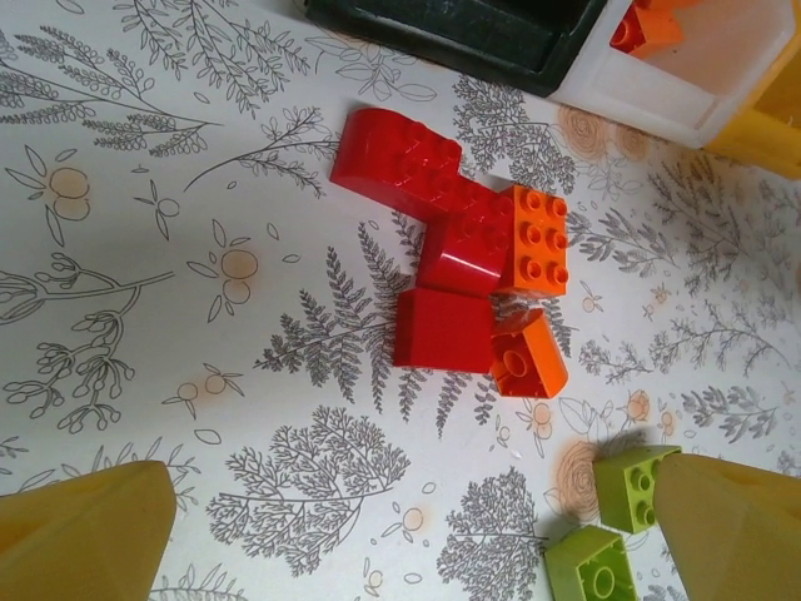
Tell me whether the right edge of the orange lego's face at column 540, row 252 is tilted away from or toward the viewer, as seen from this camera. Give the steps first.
Normal (right, down, forward): x=0.46, y=-0.14, z=-0.88
Result: Away.
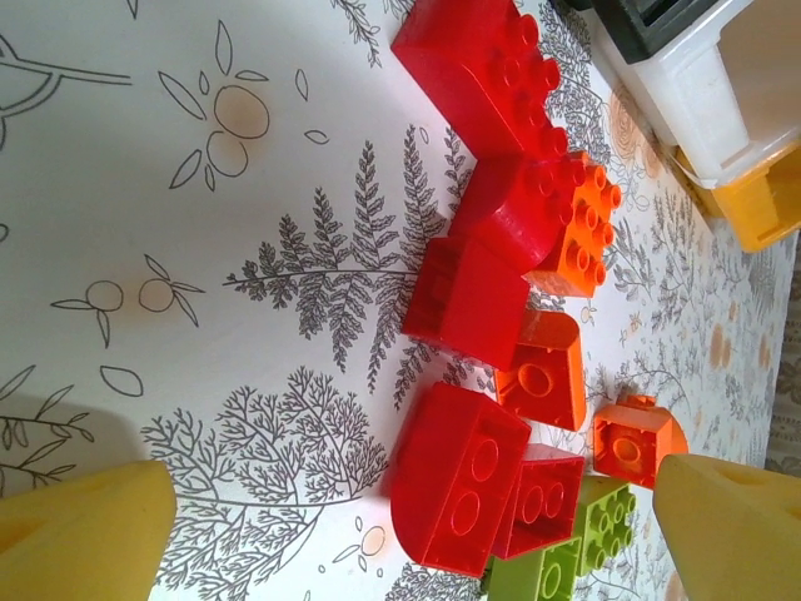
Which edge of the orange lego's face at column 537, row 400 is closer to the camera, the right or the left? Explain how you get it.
Normal (right, down, forward): x=-0.72, y=0.30, z=-0.63
Result: Right.
